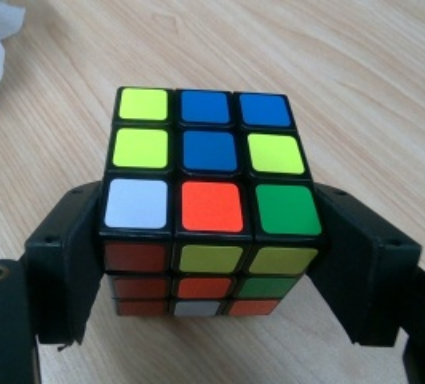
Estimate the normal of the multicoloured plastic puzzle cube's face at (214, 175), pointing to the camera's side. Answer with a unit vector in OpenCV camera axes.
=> [0.17, -0.54, -0.82]
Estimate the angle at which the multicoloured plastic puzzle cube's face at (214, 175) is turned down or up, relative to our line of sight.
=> up by 36 degrees
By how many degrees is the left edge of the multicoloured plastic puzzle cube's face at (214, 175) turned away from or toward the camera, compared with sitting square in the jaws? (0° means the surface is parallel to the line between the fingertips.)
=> toward the camera by 4 degrees
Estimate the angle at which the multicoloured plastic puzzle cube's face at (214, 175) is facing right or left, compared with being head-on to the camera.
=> right by 13 degrees
